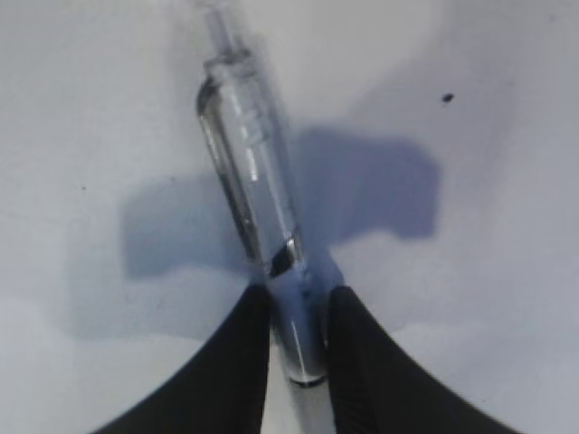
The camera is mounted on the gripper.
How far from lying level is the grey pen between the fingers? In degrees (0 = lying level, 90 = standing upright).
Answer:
1 degree
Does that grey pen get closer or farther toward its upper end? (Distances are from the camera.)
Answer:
closer
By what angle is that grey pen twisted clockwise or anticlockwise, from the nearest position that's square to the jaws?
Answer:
15 degrees anticlockwise
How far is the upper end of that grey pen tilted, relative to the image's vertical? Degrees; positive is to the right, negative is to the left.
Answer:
-16
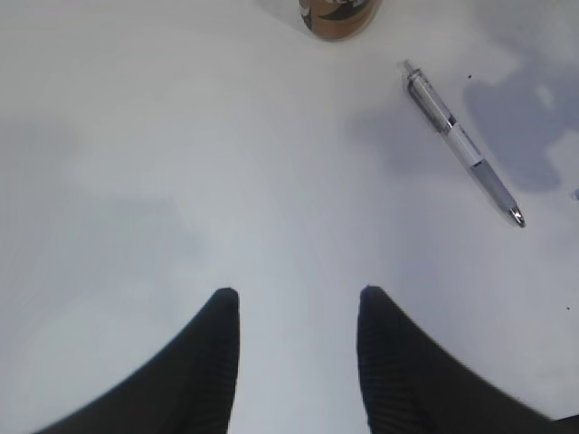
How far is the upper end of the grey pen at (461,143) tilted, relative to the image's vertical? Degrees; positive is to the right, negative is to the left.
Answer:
-38
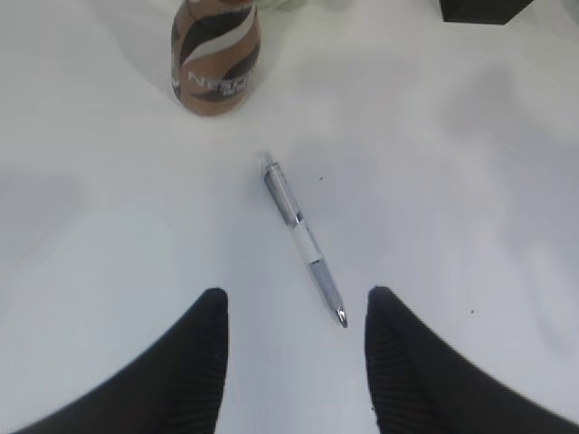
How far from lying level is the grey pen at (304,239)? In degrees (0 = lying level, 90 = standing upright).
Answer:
0 degrees
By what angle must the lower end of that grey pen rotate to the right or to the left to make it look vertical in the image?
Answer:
turn it 26 degrees left
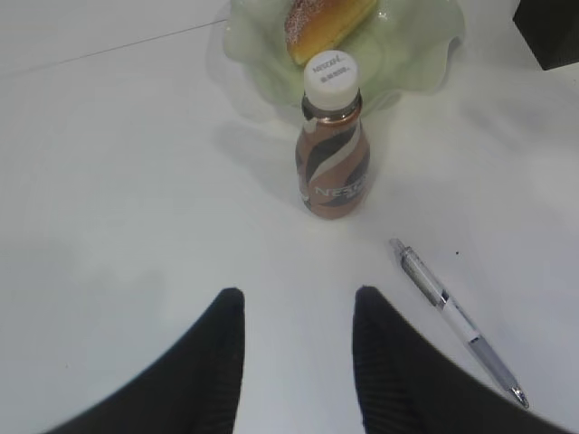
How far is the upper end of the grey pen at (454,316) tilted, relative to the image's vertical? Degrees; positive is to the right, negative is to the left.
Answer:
-39
